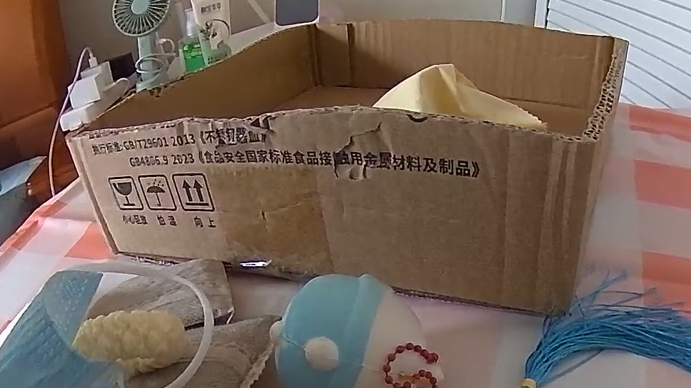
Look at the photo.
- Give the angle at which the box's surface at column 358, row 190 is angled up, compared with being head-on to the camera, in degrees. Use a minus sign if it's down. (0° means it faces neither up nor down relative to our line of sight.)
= -30
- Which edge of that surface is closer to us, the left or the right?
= right
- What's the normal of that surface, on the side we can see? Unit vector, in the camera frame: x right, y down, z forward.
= x=-0.43, y=0.47, z=-0.78
